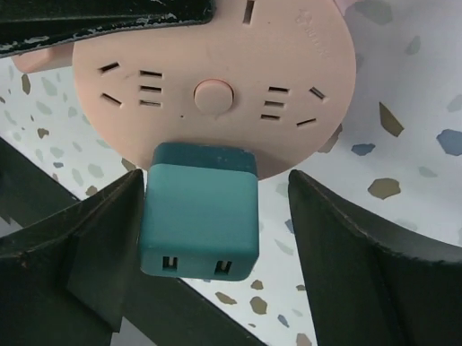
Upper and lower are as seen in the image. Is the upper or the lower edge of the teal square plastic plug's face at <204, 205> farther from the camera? Upper
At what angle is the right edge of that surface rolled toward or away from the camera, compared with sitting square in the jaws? Away by 7°
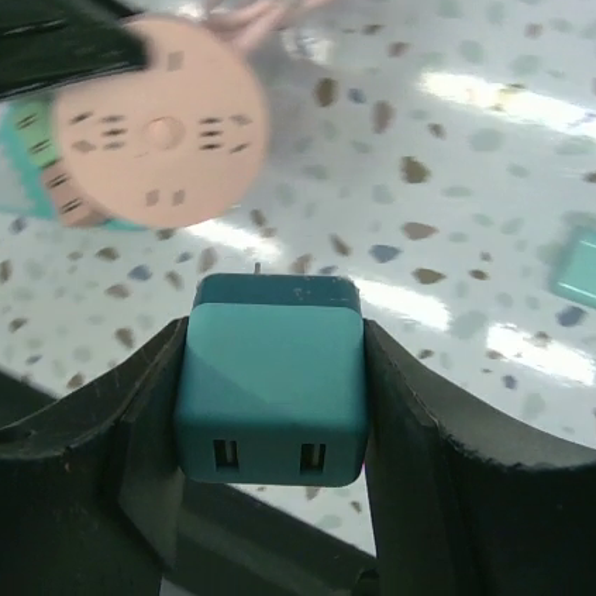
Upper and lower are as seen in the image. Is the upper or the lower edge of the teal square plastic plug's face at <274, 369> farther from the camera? Upper
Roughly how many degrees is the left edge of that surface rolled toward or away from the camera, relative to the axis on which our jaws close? Toward by 1°
